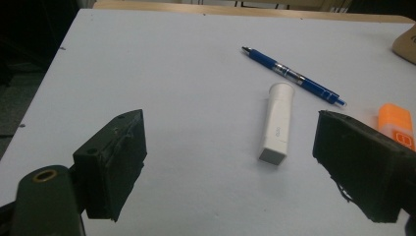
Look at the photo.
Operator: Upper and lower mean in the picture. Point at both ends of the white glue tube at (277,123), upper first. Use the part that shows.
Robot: (283,82) and (272,164)
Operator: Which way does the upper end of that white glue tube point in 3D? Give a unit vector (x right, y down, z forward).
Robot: x=0.32, y=-0.69, z=0.65
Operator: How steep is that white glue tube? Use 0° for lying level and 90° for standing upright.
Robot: 2°
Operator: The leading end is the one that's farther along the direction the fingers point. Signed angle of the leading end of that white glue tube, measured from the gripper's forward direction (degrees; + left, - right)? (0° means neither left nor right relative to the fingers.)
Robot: -21
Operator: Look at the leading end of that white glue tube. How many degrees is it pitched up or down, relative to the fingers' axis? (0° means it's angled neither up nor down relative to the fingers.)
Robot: up by 29°
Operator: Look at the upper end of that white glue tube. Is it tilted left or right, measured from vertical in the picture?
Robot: right
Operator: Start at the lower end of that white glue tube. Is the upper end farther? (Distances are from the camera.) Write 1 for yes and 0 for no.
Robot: 1
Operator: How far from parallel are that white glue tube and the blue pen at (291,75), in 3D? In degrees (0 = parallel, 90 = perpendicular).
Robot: 64°
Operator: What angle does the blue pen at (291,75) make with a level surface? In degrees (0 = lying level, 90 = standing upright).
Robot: 0°
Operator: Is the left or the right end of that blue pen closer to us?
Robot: right
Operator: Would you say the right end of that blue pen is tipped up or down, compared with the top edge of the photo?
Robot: down
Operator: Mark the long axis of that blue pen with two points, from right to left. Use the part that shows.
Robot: (346,105) and (242,48)
